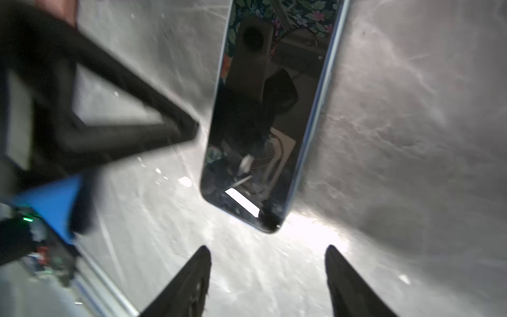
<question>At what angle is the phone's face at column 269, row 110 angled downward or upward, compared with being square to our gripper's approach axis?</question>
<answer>Up by 20°</answer>
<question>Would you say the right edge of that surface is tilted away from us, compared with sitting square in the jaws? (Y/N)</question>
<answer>N</answer>
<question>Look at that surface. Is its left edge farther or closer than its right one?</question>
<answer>Farther</answer>
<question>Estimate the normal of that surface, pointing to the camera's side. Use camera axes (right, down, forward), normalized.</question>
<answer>x=-0.44, y=0.14, z=-0.89</answer>
